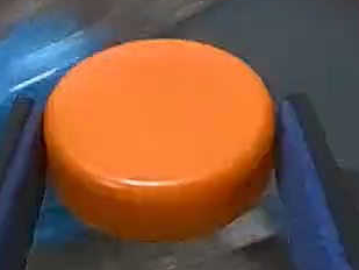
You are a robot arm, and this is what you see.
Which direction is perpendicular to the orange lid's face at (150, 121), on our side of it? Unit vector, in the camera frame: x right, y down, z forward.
(-0.04, -0.65, -0.76)
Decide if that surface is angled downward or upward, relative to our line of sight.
Upward
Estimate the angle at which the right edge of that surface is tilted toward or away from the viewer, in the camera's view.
Toward the viewer by 5 deg
